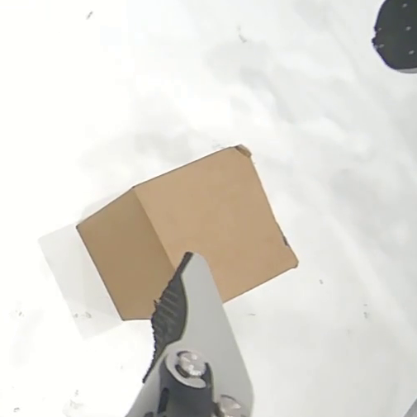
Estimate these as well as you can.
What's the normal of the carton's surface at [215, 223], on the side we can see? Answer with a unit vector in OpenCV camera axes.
(0.58, -0.24, -0.77)
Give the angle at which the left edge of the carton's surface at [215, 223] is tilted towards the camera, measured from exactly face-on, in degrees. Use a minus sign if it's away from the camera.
38
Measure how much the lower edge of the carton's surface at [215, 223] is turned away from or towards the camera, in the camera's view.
towards the camera by 15 degrees
